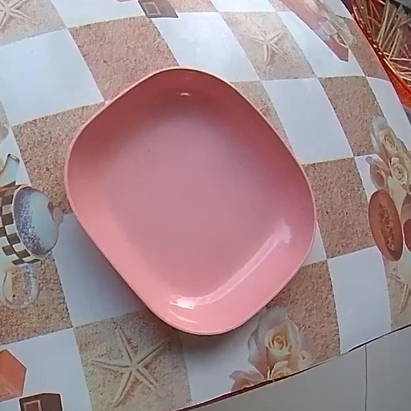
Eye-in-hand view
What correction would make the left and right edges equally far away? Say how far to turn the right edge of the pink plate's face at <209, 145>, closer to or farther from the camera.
turn it 24° closer to the camera
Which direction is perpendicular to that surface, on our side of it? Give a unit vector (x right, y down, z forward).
x=0.39, y=-0.15, z=-0.91
